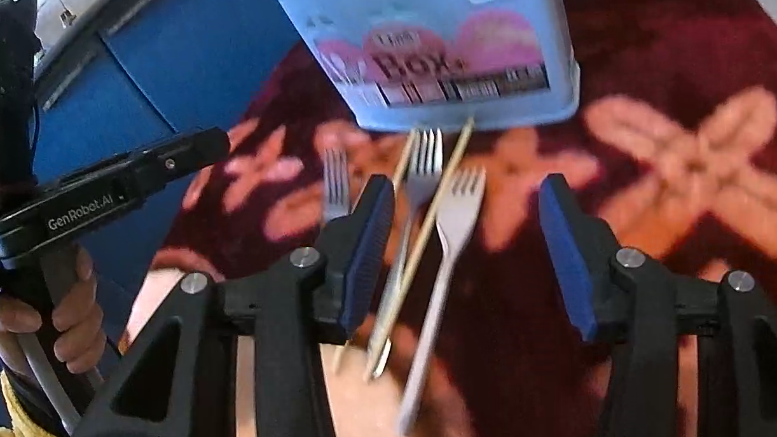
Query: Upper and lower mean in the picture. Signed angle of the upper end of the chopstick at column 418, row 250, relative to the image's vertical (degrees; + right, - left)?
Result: 22
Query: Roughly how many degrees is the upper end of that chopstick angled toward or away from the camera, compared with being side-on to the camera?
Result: away from the camera by 19 degrees
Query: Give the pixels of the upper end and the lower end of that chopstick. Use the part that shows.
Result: column 471, row 116 and column 365, row 380
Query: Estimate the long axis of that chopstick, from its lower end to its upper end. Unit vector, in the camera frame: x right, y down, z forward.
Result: [0.39, -0.86, 0.33]
